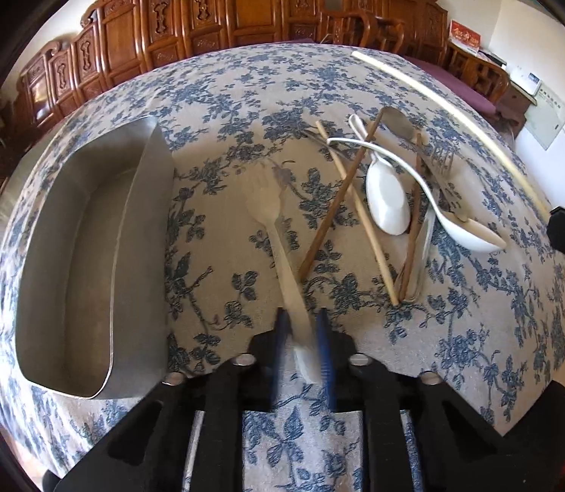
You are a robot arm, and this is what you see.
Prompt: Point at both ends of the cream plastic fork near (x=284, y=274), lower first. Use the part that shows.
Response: (x=318, y=383) and (x=254, y=163)

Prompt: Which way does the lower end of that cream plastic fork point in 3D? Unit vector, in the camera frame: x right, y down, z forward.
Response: x=0.24, y=0.81, z=-0.53

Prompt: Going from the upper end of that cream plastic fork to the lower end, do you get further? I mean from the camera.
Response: No.

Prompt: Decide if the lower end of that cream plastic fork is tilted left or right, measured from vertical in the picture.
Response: Right.

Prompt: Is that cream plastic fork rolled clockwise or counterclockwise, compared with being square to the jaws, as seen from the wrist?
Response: Counterclockwise.

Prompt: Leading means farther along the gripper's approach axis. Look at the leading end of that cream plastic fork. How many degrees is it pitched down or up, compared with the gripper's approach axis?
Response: Up by 45°.

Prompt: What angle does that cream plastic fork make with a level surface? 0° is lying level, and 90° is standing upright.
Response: 4°.

